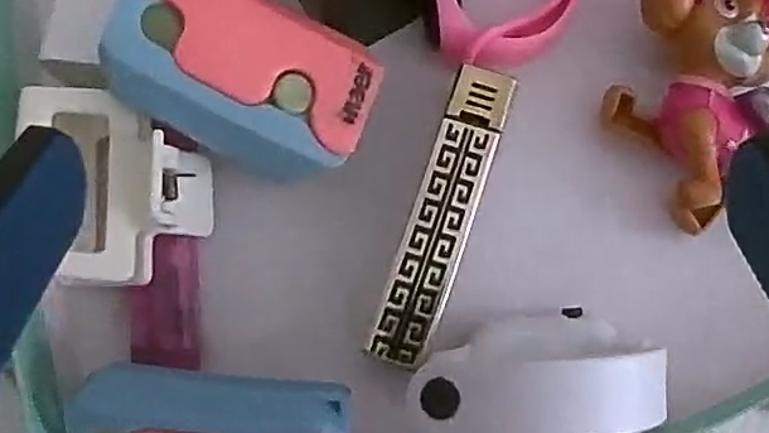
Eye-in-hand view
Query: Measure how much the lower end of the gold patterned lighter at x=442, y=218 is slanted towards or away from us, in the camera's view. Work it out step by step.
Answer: Ends: lower x=388, y=362; upper x=492, y=70
Axis, upper to lower (right, down, forward): [-0.34, 0.93, -0.12]
Result: 8° towards
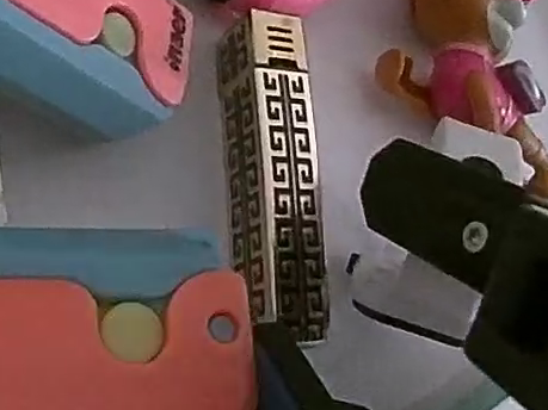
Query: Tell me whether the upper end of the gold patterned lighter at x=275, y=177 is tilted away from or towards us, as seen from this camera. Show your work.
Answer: Ends: upper x=253, y=10; lower x=287, y=344
Axis, lower to upper (right, down, forward): [-0.09, -0.97, 0.24]
Result: Away
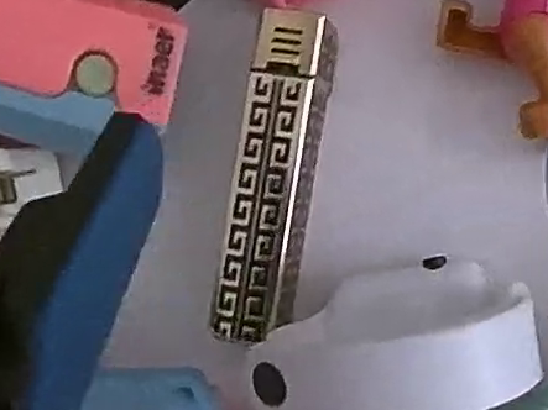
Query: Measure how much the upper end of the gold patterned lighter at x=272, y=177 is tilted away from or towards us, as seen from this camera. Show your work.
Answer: Ends: upper x=306, y=11; lower x=240, y=342
Axis, lower to upper (right, down, forward): [0.19, -0.98, -0.03]
Result: 0°
